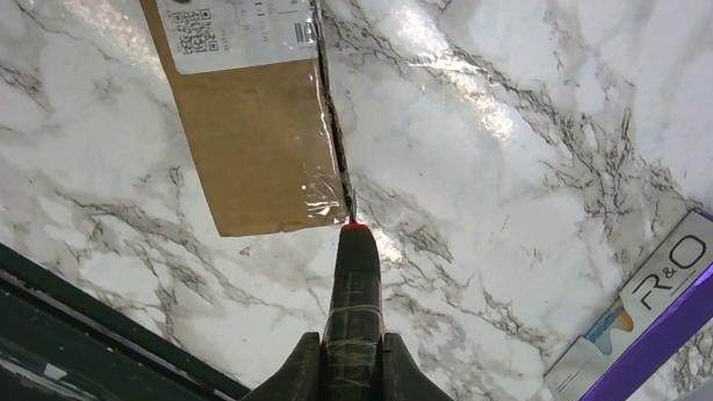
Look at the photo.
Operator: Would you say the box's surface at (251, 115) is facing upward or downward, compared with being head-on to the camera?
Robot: downward
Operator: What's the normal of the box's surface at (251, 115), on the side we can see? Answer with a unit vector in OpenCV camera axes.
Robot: [0.04, 0.36, -0.93]
